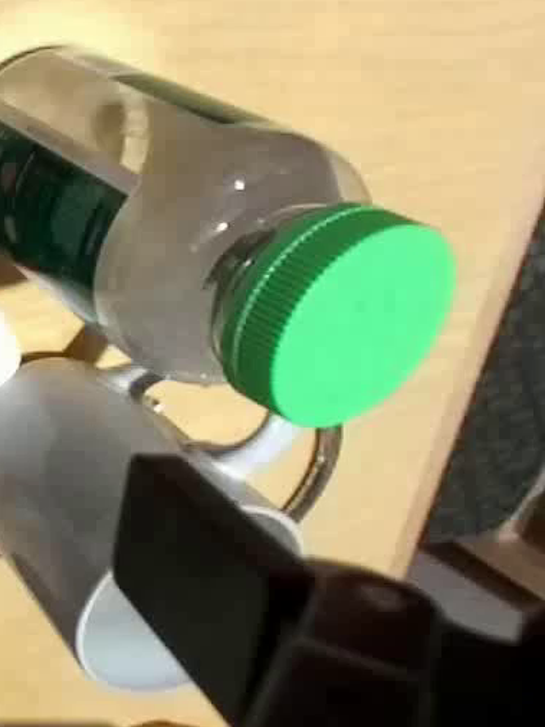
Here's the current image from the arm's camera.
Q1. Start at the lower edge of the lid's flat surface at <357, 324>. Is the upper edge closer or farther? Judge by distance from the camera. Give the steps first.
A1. Normal (right, down, forward): [0.64, 0.43, -0.64]
Result: Closer.

